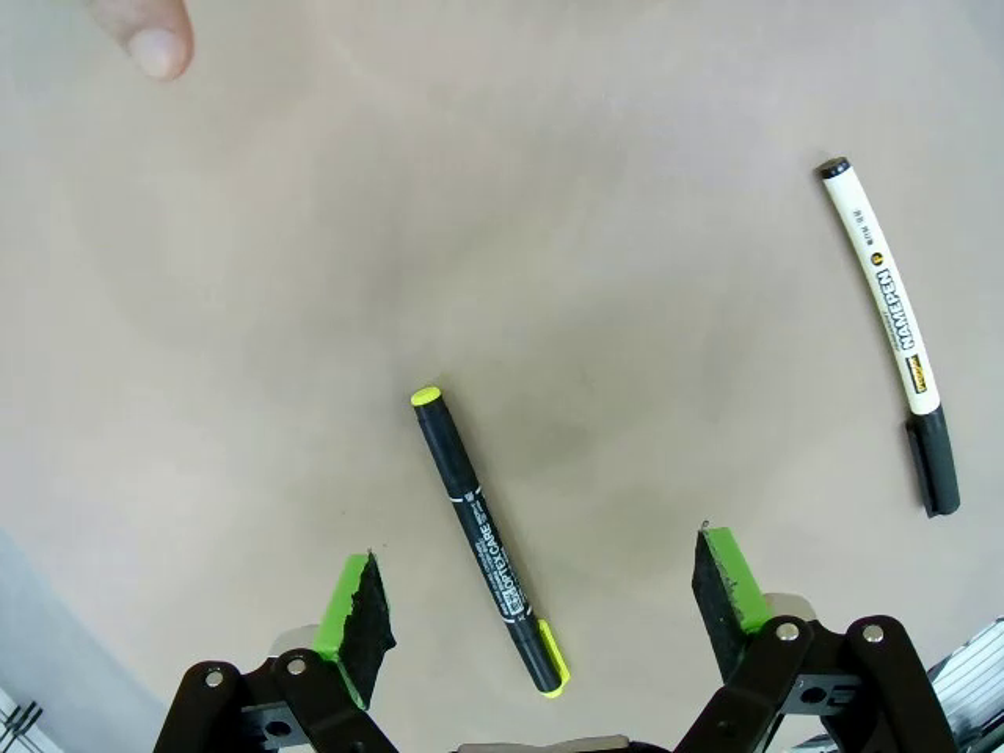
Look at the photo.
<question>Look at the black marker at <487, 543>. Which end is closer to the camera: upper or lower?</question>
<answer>upper</answer>
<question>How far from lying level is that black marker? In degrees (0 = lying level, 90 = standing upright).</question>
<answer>0°</answer>
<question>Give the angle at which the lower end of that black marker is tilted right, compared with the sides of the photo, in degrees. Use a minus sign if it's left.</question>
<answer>24</answer>
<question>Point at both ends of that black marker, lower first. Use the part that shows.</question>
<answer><557, 695> and <421, 389></answer>
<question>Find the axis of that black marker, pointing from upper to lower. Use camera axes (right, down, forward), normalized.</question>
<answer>x=0.33, y=0.90, z=0.28</answer>
